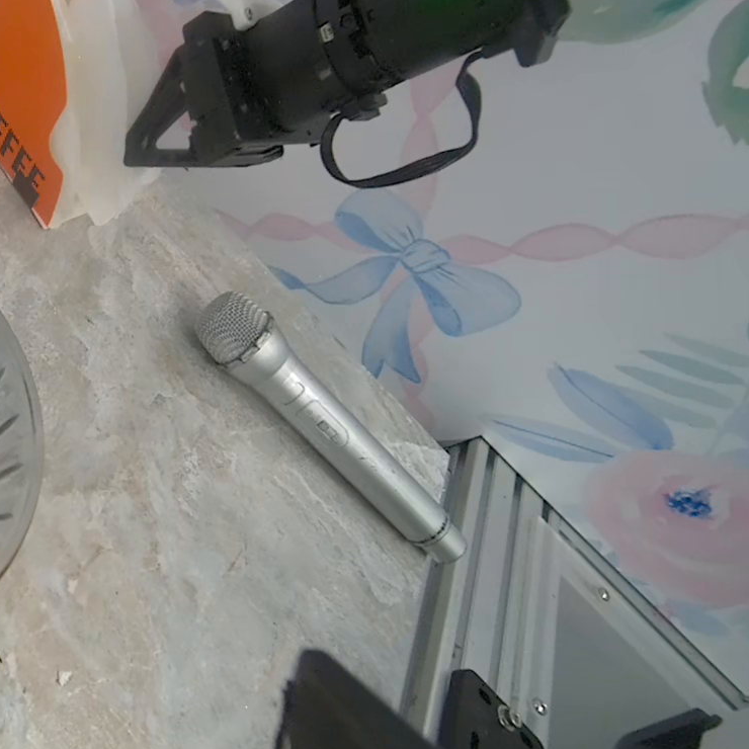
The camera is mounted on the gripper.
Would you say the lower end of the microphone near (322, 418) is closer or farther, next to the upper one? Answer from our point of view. farther
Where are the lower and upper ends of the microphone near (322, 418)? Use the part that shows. (459, 556) and (208, 304)
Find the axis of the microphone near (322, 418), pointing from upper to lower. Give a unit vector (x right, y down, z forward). (0.59, 0.65, 0.48)
